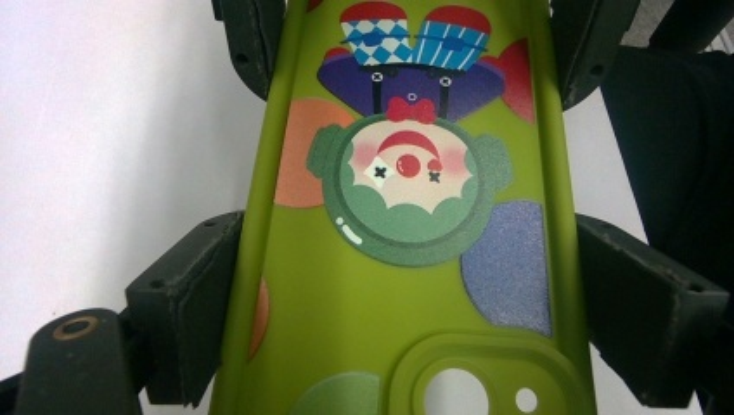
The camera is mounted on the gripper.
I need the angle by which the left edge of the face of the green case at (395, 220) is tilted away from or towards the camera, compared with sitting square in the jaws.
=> away by 1 degree
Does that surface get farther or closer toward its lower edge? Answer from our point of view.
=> closer
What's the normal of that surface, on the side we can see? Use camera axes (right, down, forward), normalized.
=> [-0.02, -0.32, -0.95]
